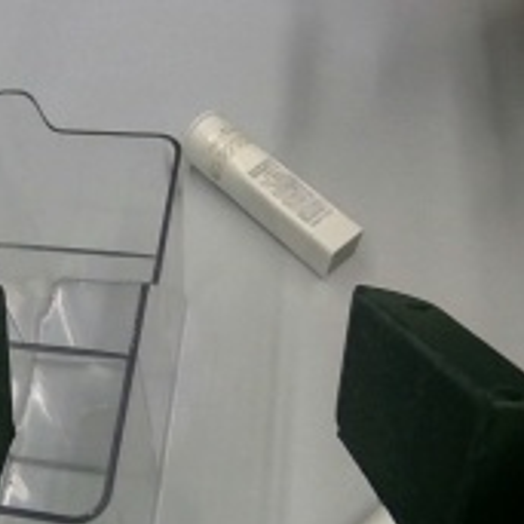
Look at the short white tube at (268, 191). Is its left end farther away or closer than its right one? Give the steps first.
Ends: left (191, 125); right (346, 258)
Axis, right to left (right, down, forward): (-0.70, -0.64, 0.32)
Result: farther away
